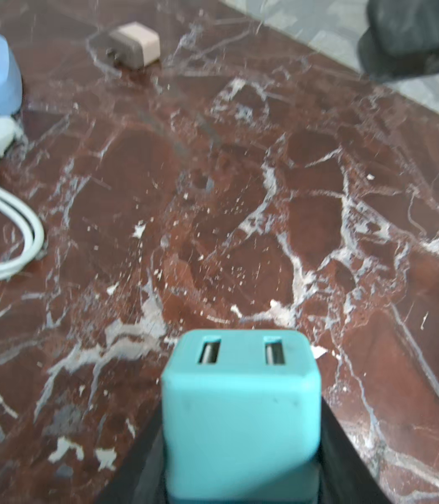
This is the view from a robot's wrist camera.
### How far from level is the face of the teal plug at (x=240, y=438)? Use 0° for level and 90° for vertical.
38 degrees

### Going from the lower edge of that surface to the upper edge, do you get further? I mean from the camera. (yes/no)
no

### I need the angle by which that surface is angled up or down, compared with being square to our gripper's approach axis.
22 degrees up

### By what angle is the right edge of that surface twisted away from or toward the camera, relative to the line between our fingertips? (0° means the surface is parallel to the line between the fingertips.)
1 degree toward

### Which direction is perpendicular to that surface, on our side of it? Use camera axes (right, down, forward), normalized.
x=-0.11, y=0.09, z=-0.99

